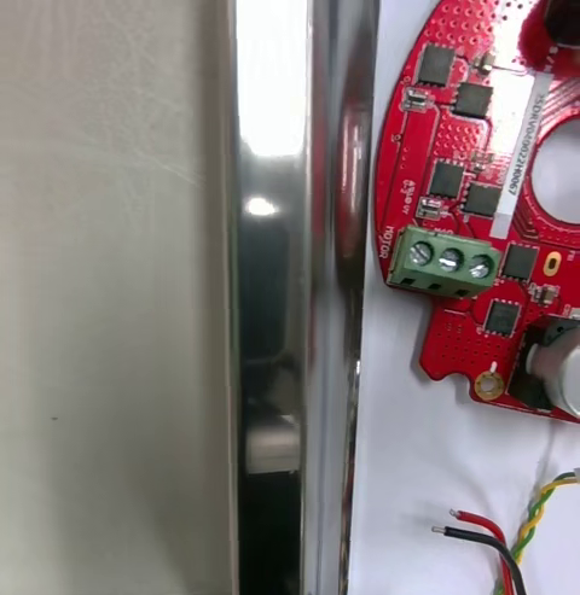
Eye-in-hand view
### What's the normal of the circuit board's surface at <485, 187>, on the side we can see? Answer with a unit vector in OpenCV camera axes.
[0.06, 0.04, -1.00]

